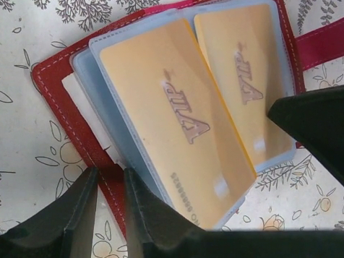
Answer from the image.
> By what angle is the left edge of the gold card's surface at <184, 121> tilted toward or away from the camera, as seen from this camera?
toward the camera by 42 deg
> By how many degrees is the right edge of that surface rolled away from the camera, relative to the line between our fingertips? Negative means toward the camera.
29
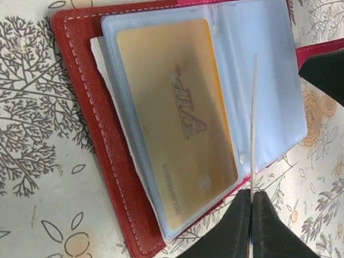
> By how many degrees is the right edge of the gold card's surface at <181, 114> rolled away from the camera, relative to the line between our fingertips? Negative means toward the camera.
57
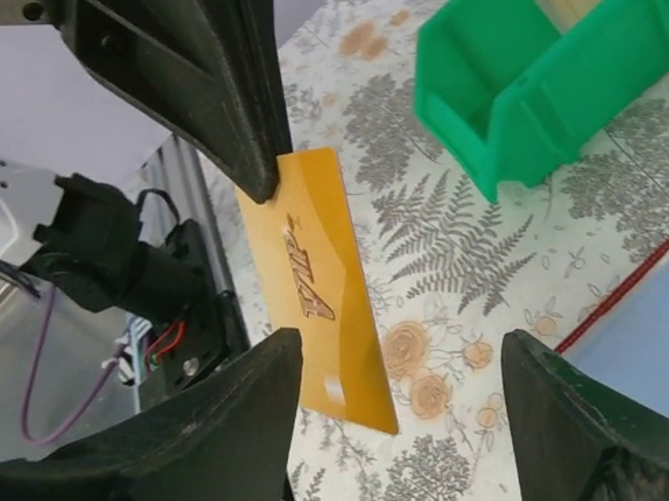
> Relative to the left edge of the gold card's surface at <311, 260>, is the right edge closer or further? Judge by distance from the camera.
closer
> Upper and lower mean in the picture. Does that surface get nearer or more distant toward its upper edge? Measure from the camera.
nearer
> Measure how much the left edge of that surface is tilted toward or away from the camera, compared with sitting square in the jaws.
away from the camera by 45 deg
